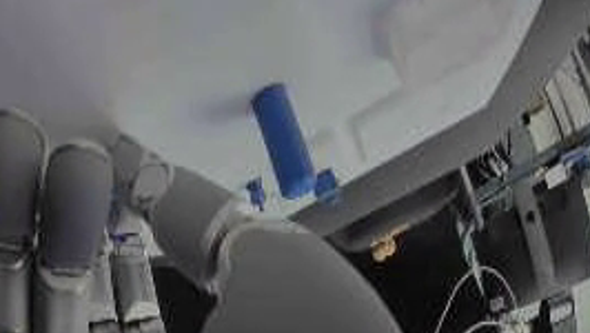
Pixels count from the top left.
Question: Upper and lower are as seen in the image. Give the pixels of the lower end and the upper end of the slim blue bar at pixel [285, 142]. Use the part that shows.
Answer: [303, 195] and [265, 89]

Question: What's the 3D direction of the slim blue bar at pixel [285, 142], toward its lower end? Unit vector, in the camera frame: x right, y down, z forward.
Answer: [0.36, 0.86, -0.36]

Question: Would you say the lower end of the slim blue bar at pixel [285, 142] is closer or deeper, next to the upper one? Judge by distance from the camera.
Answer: Closer

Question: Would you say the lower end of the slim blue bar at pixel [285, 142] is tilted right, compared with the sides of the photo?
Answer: Yes

